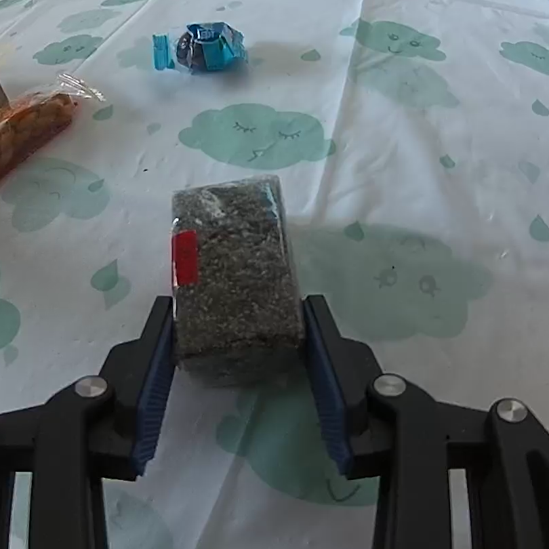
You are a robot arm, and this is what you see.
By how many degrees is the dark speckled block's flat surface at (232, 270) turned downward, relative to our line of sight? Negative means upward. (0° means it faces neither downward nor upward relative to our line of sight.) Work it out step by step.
Normal (right, down, forward): (-0.01, -0.45, -0.89)
Result: -28
